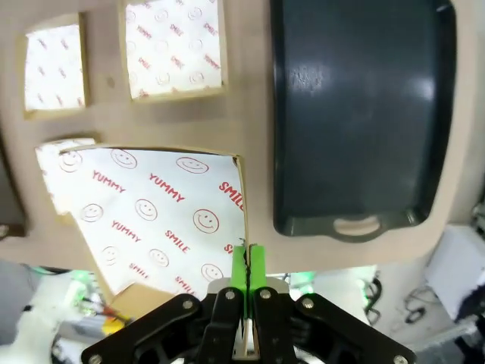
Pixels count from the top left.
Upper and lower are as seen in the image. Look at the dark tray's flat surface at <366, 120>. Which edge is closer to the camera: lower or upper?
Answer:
upper
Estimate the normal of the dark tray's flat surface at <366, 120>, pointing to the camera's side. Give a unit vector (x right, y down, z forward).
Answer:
[0.01, 0.43, -0.90]
